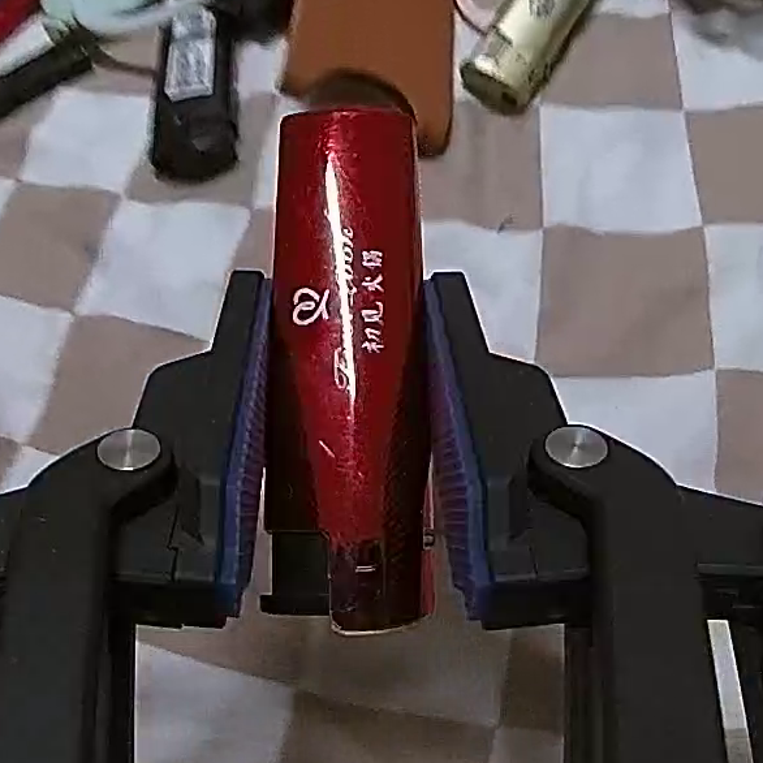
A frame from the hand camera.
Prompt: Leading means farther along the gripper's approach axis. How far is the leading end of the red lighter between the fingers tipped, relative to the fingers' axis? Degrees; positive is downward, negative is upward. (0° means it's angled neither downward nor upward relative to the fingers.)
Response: -45

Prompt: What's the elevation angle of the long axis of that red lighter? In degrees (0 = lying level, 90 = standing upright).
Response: 12°

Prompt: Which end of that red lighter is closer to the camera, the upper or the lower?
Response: the lower end

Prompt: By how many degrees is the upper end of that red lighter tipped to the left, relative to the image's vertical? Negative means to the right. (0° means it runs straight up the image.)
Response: 2

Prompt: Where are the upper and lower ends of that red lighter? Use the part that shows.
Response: x=336, y=108 and x=356, y=632

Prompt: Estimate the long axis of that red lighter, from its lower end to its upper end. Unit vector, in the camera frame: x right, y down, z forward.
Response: x=-0.05, y=-0.98, z=0.17

